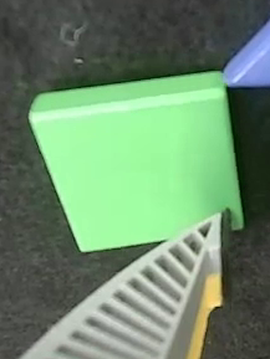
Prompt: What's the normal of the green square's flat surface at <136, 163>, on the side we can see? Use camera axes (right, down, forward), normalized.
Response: [-0.15, 0.60, -0.78]

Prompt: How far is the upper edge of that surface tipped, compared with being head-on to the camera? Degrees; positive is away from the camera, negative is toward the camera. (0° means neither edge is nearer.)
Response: -36

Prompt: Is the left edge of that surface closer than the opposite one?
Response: No

